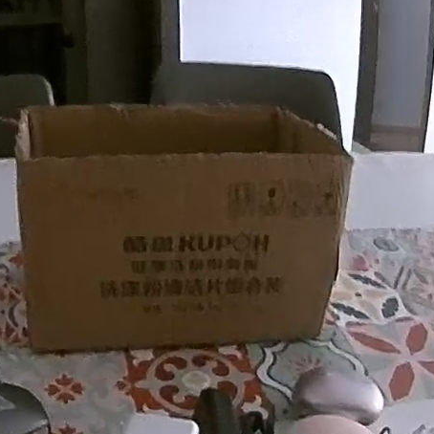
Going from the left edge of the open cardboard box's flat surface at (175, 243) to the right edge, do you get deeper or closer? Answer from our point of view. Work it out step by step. Normal (right, down, forward): (0.25, 0.42, -0.87)
Result: deeper
